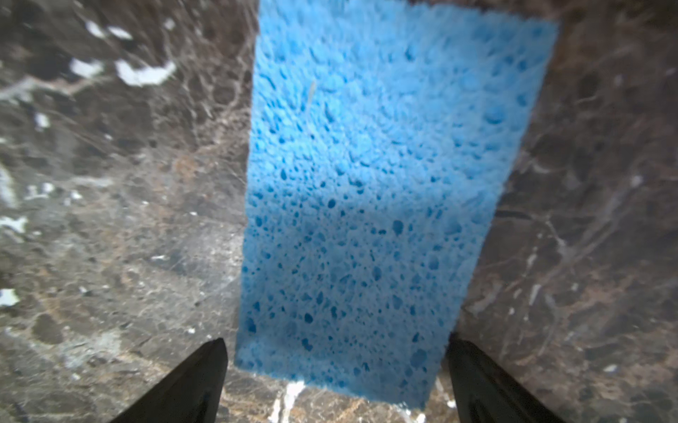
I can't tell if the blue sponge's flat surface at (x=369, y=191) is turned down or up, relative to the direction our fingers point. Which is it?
up
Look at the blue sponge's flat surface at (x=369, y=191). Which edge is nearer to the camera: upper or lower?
the upper edge
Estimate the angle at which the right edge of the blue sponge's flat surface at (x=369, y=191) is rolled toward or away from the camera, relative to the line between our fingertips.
6° toward the camera
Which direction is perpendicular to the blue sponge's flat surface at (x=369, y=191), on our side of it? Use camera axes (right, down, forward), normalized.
(-0.08, 0.23, -0.97)
